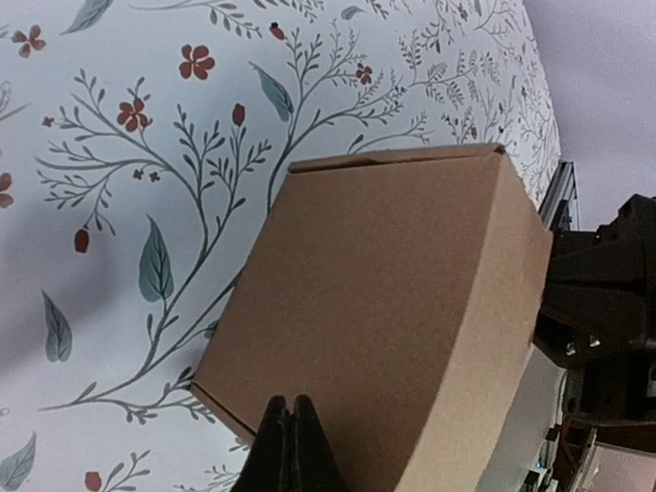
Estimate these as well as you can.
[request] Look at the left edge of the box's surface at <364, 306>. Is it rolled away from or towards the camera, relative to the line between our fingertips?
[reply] away from the camera
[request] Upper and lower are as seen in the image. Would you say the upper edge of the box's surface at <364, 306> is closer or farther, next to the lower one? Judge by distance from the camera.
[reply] farther
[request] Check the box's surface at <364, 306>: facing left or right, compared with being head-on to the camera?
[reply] left
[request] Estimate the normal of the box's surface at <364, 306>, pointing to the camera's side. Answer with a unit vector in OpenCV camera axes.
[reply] [-0.63, -0.42, -0.65]
